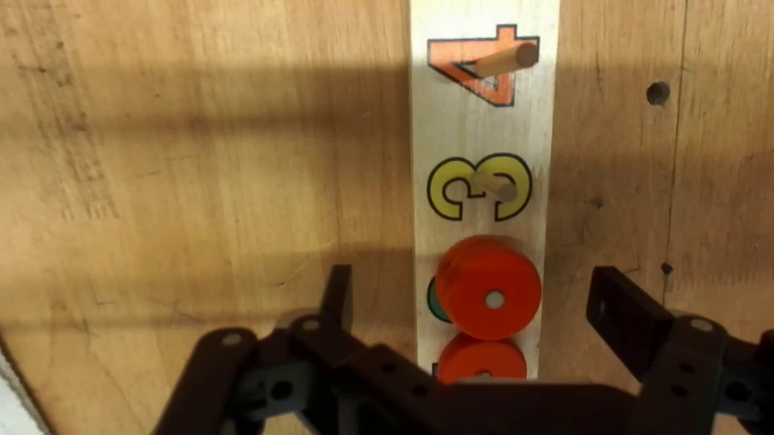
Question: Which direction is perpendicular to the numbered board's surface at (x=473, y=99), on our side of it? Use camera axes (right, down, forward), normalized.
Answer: (0.05, 0.23, -0.97)

